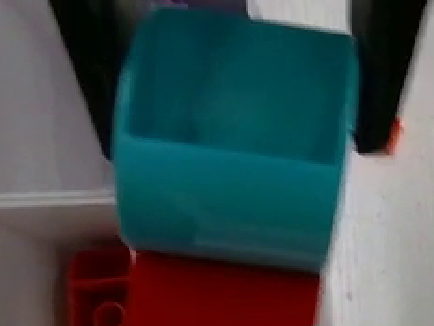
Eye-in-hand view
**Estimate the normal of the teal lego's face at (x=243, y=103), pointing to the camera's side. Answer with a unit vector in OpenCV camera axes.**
(-0.08, -0.50, -0.86)

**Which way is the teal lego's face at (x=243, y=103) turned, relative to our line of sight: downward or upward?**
up

